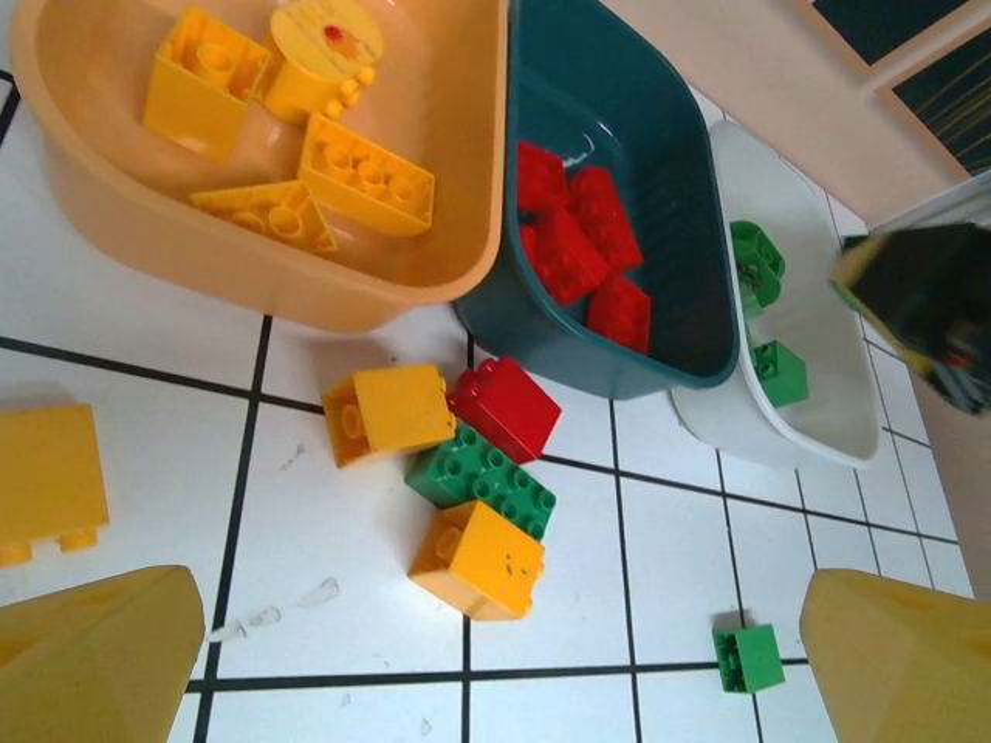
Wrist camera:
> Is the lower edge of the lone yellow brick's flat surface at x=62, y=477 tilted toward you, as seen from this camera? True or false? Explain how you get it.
Normal (right, down, forward): x=0.58, y=-0.33, z=-0.74
Result: True
